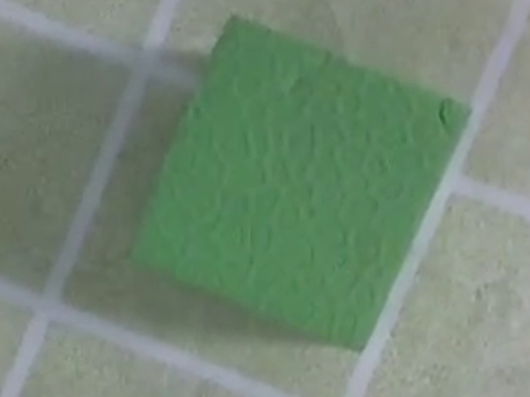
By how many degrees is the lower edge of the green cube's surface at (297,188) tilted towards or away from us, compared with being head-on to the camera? 6° towards us
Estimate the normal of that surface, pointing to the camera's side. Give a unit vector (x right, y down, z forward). [0.00, -0.11, -0.99]
